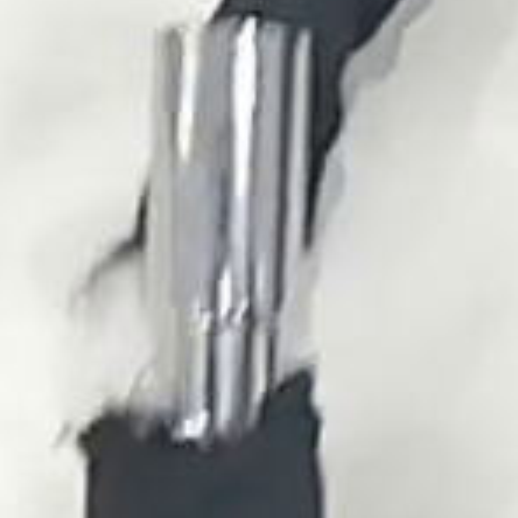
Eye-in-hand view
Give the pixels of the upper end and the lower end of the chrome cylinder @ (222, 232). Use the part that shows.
(232, 16) and (212, 443)
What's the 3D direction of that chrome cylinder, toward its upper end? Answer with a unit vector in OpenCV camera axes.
x=0.06, y=-1.00, z=0.06
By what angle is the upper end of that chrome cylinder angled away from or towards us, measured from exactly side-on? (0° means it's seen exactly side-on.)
away from us by 4 deg
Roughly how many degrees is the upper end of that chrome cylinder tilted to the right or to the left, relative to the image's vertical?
to the right by 3 deg
